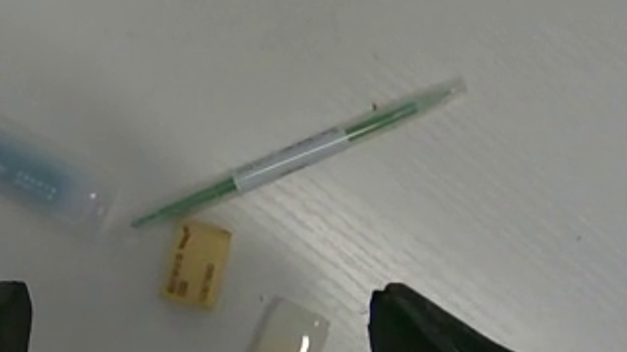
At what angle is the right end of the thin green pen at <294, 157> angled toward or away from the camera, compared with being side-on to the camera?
6° away from the camera
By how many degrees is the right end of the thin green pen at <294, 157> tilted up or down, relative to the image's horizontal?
24° up
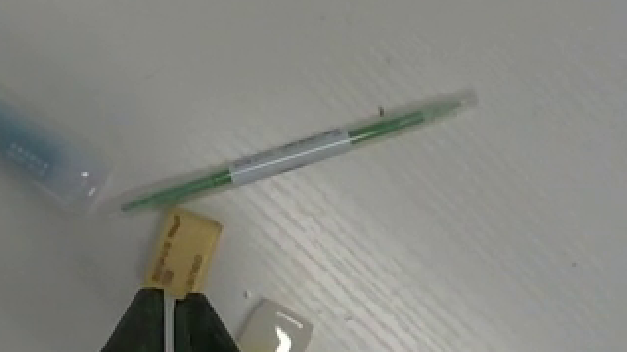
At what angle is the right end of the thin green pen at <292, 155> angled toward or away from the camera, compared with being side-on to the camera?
7° away from the camera
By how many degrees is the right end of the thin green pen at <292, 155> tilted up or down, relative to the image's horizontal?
18° up
